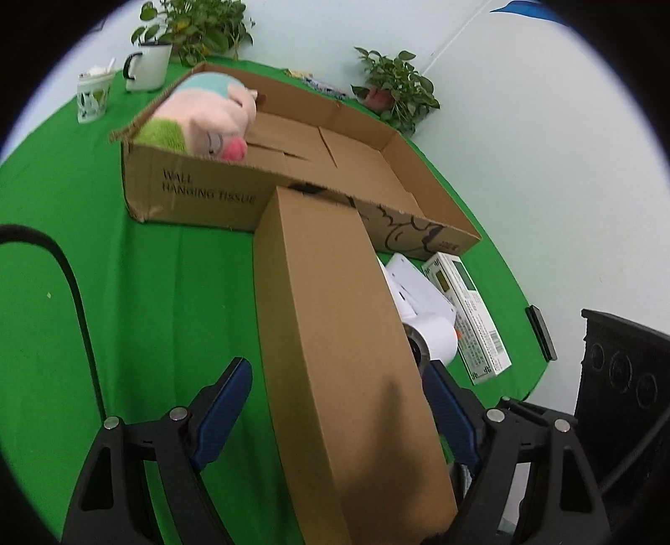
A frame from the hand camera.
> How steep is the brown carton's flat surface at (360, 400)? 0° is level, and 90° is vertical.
2°.
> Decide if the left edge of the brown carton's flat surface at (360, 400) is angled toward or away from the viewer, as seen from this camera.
Toward.
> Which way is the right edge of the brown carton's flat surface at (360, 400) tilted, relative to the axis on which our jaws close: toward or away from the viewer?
Away.
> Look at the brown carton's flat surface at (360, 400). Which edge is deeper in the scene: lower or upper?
Upper.
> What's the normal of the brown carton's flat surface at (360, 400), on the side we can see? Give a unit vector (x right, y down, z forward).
(0.45, -0.59, -0.67)
